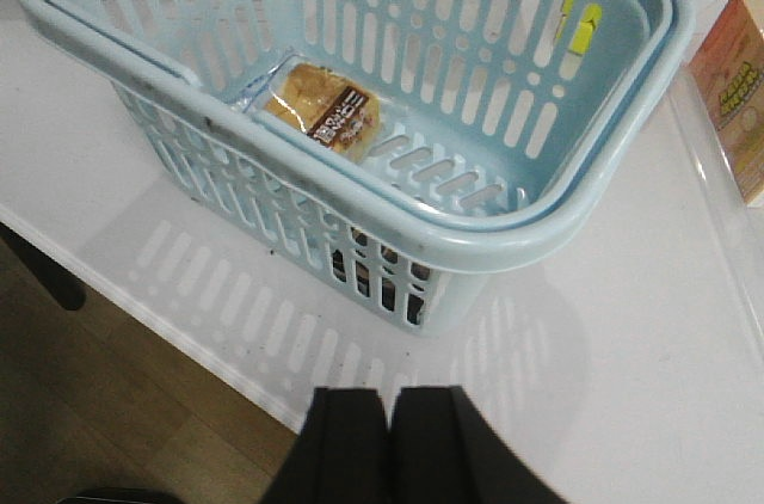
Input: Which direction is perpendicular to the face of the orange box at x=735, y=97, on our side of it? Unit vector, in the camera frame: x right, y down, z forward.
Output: x=-1.00, y=0.03, z=-0.06
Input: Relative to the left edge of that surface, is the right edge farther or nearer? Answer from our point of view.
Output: Nearer.
